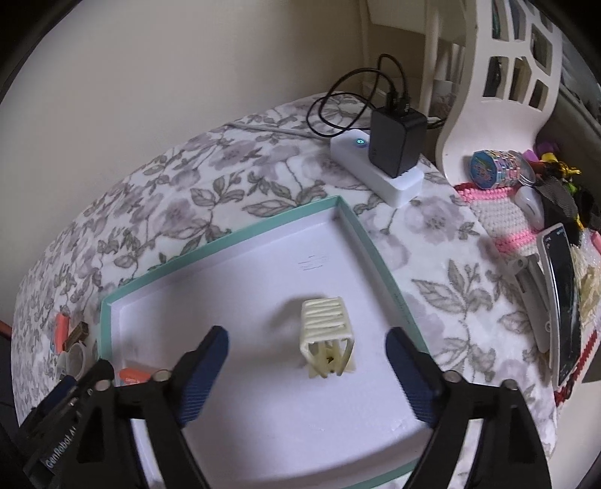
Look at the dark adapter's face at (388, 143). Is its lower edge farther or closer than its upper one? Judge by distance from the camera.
Farther

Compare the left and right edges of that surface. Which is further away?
The left edge

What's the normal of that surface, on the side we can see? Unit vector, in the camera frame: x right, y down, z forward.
(-0.79, 0.58, -0.20)

